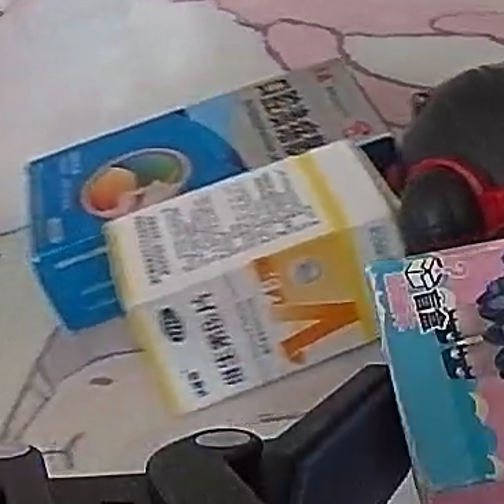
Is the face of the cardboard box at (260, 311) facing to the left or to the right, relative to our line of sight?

Right

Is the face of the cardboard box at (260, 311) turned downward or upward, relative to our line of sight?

Down

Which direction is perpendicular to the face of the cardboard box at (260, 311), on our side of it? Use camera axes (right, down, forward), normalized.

(0.23, 0.56, -0.79)

